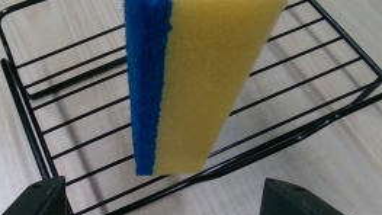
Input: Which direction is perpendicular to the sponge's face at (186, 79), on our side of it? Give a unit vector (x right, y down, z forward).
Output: x=0.11, y=0.84, z=-0.53
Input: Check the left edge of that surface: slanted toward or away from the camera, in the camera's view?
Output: toward the camera
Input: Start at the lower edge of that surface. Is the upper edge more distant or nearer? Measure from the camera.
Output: nearer
